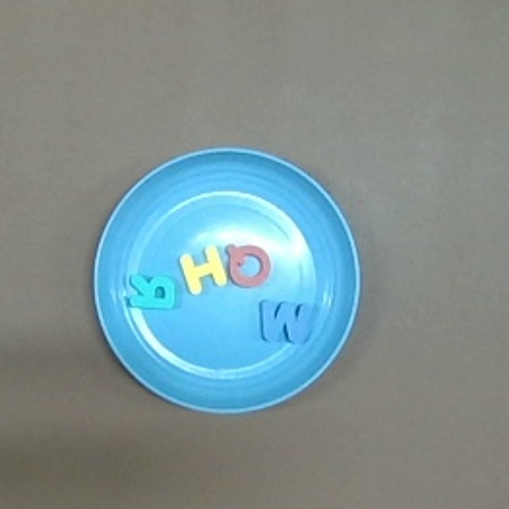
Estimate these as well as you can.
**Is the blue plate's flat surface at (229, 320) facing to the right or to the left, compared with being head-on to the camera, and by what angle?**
To the right by 1°.

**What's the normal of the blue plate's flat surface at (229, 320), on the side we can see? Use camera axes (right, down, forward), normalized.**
(0.06, -0.02, -1.00)

